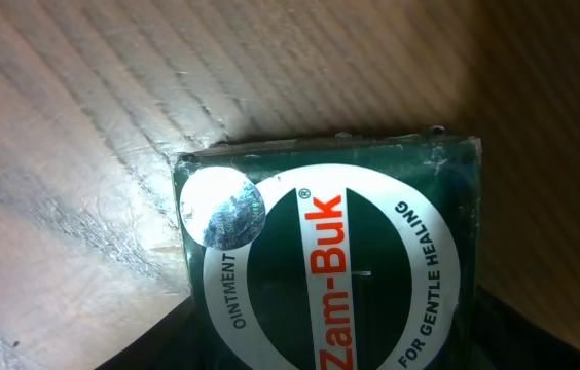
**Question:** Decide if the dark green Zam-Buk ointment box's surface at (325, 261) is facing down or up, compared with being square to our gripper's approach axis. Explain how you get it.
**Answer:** Normal (right, down, forward): x=-0.10, y=0.18, z=-0.98
Fingers: x=0.10, y=-0.42, z=0.90
Result: up

